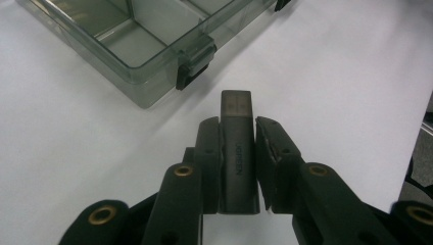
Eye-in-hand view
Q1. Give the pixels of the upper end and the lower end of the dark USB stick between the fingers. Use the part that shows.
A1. (236, 90) and (240, 213)

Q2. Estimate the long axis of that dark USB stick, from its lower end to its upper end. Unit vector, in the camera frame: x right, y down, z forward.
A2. x=0.01, y=-0.90, z=0.44

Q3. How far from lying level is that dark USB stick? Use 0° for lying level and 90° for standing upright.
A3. 1°.

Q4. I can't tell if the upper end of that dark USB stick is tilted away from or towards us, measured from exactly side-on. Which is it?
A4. Away.

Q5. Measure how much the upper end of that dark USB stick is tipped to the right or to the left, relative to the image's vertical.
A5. 2° left.

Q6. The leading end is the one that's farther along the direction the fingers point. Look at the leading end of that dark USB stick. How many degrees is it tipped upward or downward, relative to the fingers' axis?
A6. 46° up.

